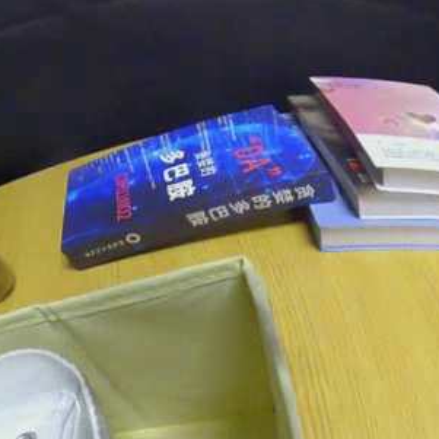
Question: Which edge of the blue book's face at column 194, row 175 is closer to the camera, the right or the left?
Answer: The right edge

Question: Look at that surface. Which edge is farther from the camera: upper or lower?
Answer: The upper edge

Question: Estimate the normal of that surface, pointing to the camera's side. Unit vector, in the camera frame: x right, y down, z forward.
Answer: [-0.34, -0.72, -0.61]

